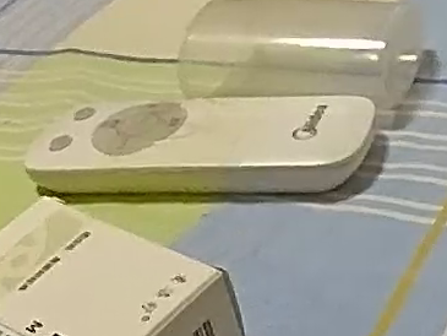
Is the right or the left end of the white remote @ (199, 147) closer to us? right
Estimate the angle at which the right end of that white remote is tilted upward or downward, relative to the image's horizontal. 2 deg up
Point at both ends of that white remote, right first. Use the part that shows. (376, 144) and (24, 155)
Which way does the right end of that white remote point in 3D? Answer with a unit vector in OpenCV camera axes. x=0.91, y=-0.01, z=-0.42
